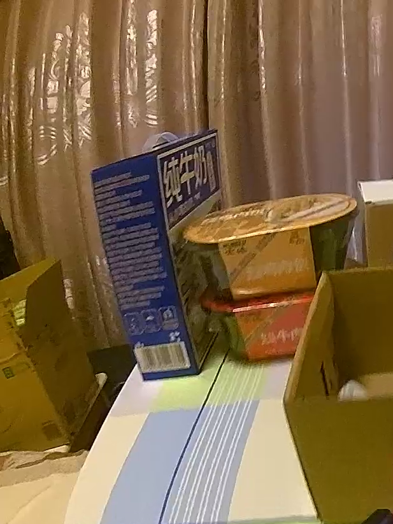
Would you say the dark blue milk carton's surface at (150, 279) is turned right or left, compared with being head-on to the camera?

left

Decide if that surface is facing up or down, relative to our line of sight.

down

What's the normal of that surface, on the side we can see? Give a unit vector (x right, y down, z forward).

[-0.31, 0.35, -0.88]

